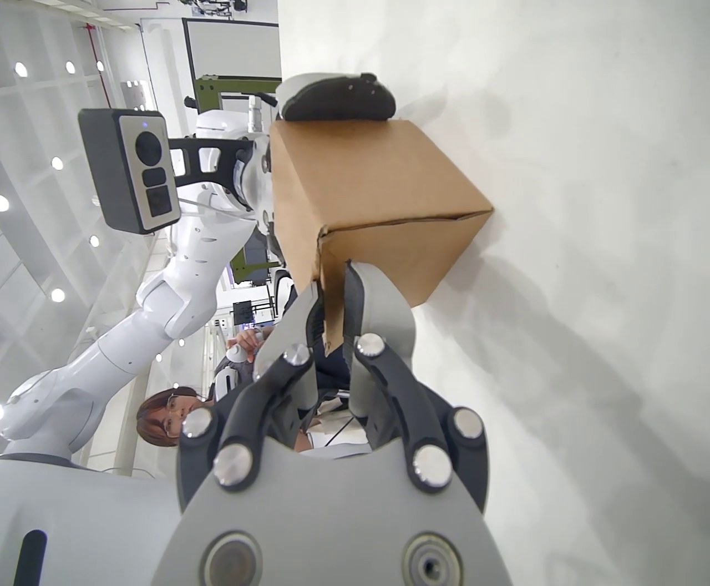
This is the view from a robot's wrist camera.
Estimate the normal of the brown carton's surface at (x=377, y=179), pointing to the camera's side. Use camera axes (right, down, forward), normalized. (0.15, -0.48, -0.86)
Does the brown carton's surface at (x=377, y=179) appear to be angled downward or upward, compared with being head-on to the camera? upward
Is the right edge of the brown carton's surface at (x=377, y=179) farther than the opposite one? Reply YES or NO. YES
